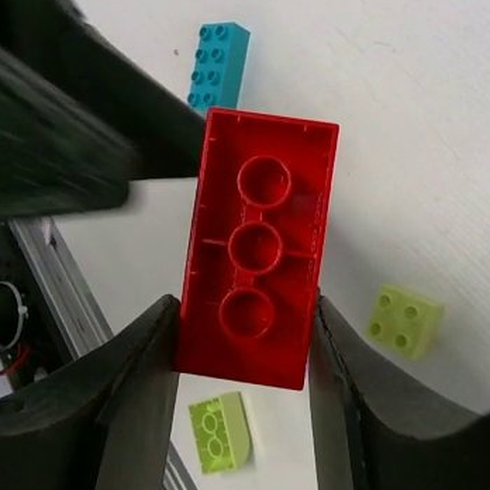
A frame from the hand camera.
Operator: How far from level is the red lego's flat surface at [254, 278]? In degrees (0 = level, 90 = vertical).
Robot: 35°.
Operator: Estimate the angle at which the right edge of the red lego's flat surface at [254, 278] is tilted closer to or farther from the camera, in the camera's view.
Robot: 3° closer.
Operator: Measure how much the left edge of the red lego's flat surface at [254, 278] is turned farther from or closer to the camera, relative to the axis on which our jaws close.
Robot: 2° farther.
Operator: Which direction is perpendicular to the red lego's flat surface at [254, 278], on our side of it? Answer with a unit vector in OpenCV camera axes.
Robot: x=-0.07, y=-0.02, z=-1.00
